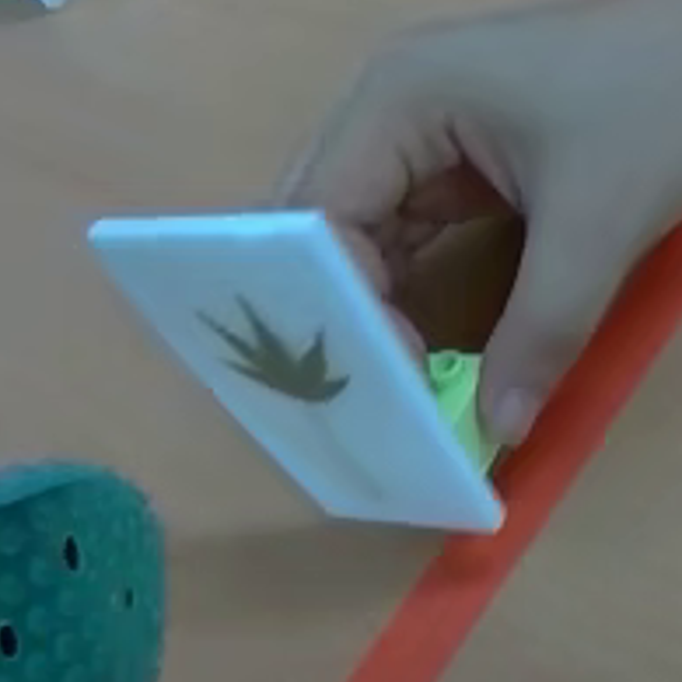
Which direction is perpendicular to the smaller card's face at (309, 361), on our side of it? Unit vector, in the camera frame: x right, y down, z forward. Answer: [-0.33, 0.75, -0.58]
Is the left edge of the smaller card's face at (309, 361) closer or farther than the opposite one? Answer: Farther.
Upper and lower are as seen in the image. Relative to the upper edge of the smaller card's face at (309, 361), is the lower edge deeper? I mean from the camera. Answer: Yes.
